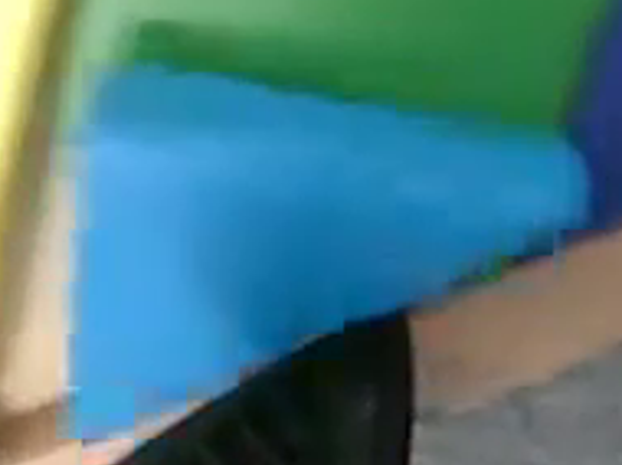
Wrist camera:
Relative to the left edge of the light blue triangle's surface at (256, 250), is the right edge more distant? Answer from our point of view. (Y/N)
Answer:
N
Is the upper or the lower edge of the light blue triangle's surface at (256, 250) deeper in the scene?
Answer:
lower
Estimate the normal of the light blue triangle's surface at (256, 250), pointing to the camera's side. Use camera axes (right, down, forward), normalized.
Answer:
x=-0.09, y=0.63, z=-0.77
